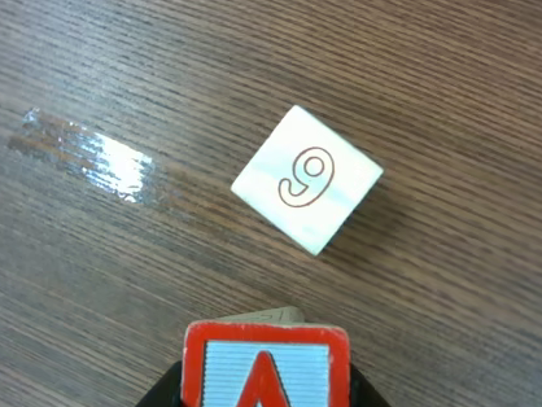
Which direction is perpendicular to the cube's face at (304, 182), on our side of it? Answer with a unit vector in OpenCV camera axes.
[-0.11, -0.06, -0.99]
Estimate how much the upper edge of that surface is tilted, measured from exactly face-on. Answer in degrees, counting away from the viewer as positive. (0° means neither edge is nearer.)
6
